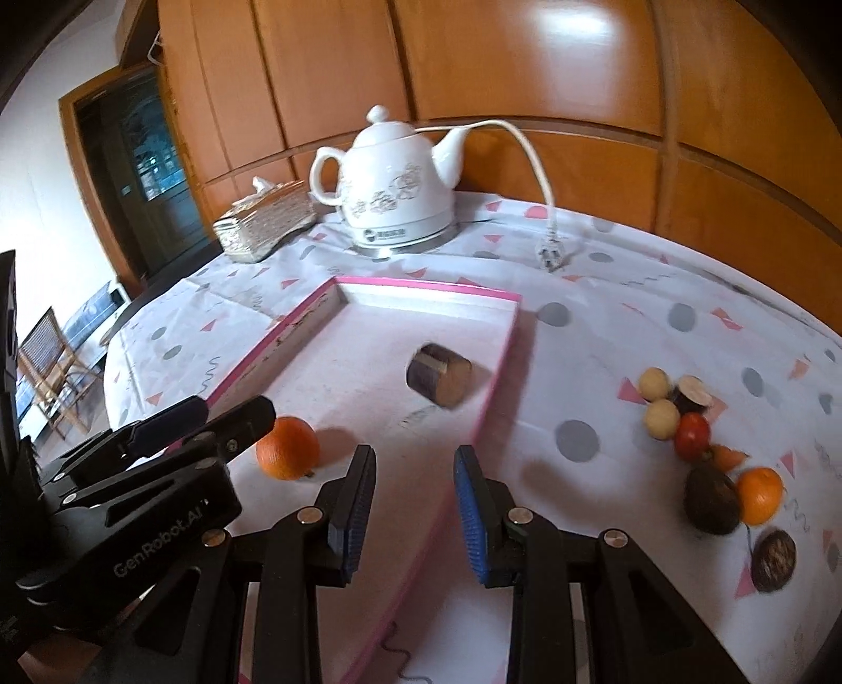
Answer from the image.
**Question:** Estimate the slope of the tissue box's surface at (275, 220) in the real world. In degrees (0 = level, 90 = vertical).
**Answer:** 90 deg

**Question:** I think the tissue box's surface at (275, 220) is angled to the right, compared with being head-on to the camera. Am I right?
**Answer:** yep

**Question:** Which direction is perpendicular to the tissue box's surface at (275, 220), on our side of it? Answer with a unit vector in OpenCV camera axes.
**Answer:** [0.82, 0.27, -0.50]

